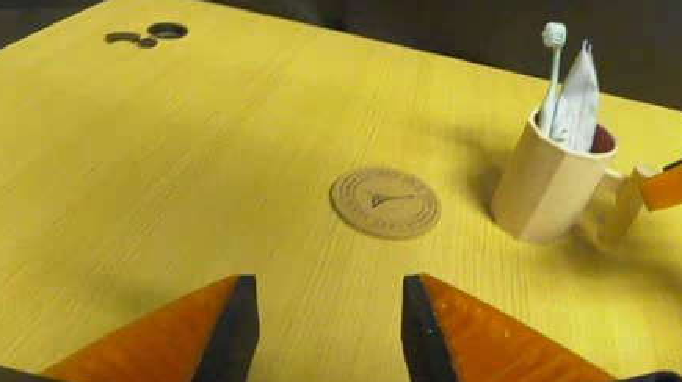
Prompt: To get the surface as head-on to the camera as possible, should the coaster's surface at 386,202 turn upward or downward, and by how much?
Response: Turn it downward by 46 degrees

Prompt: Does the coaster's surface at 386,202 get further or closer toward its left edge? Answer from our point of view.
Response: Closer

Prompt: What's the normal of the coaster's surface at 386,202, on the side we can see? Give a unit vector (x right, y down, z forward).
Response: (0.17, -0.72, -0.67)

